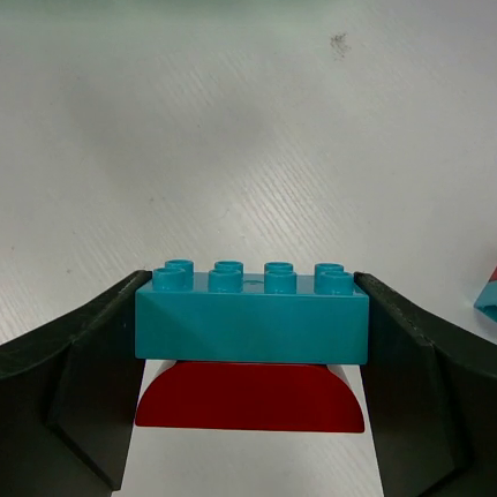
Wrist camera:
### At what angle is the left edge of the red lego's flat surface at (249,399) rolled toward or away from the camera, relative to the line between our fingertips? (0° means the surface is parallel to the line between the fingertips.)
0°.

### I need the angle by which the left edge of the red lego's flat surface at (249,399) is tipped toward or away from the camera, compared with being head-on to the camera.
2° away.

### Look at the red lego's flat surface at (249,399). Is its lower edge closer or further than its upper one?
Further.

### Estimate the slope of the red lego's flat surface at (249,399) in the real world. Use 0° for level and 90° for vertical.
21°.

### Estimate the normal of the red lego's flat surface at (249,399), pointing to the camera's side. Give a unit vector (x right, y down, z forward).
[-0.03, 0.16, -0.99]

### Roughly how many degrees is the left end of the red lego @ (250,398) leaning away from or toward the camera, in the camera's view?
0°.

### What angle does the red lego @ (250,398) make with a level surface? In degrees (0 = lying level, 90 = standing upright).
2°.

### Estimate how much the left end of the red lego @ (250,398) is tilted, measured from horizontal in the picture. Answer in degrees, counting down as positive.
-3

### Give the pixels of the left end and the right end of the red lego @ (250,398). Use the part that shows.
(138,393) and (363,403)

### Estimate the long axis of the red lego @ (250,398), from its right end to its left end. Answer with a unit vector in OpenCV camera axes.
[-1.00, -0.04, 0.02]

